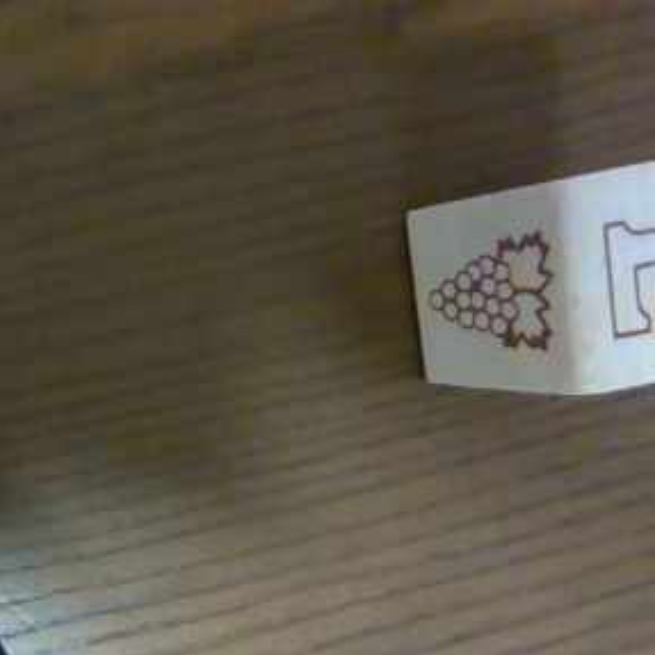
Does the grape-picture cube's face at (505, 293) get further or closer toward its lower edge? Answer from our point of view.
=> further
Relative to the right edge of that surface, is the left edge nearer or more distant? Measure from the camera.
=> more distant
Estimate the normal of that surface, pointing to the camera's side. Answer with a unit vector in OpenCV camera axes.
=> (-0.83, 0.15, -0.54)
